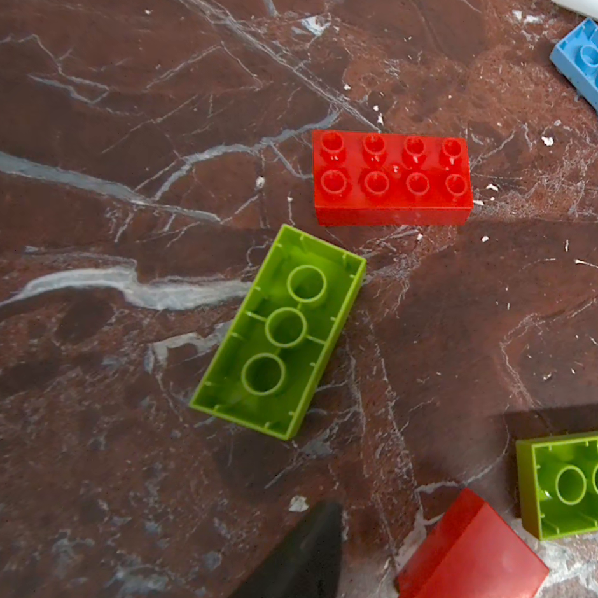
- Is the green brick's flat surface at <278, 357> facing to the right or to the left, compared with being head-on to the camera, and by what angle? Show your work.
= Normal (right, down, forward): x=-0.09, y=-0.24, z=-0.97
Result: 8 degrees to the left.
